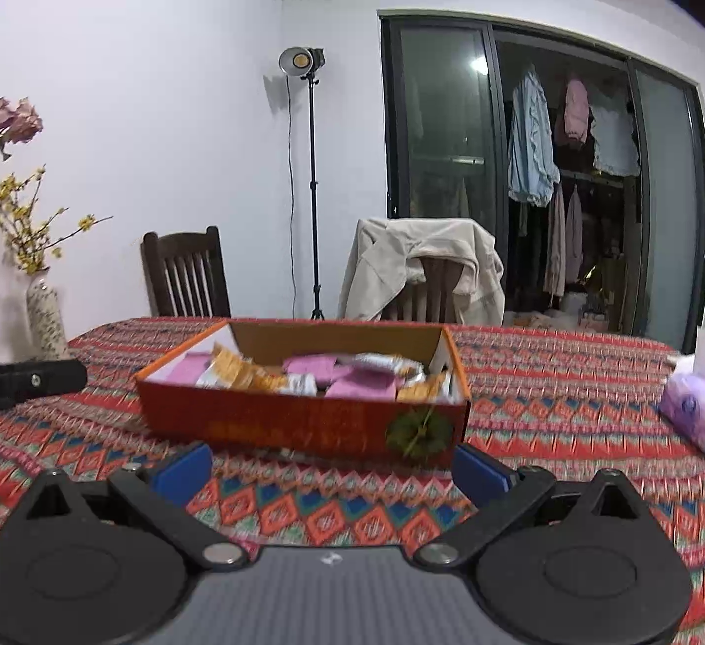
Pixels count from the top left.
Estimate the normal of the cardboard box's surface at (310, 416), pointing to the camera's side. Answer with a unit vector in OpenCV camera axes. (-0.14, 0.30, -0.94)
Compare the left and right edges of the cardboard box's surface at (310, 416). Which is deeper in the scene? left
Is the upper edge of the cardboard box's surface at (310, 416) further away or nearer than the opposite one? nearer
